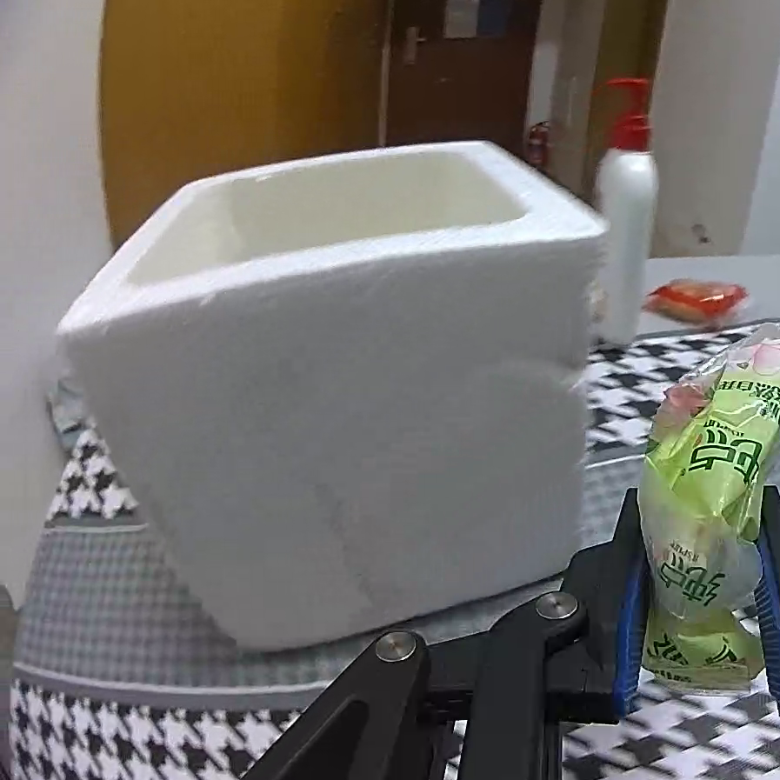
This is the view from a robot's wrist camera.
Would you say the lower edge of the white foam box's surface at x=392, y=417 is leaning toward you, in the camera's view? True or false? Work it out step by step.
Normal (right, down, forward): (0.14, 0.54, -0.83)
Result: false
